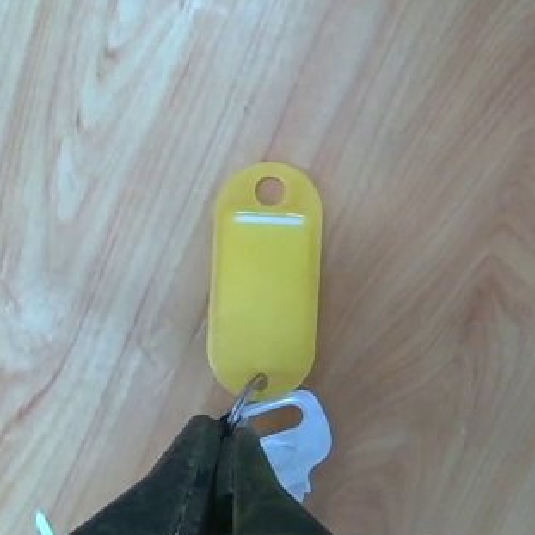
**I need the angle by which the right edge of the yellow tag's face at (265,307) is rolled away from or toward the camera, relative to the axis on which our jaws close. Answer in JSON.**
{"direction": "toward", "degrees": 1}

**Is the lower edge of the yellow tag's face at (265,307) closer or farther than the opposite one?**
Farther.

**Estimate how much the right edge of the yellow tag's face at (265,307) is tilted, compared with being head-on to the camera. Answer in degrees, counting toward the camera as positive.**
1

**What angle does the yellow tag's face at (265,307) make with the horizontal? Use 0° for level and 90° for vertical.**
1 degree.

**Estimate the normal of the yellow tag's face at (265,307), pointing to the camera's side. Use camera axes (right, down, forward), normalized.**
x=-0.01, y=0.12, z=-0.99

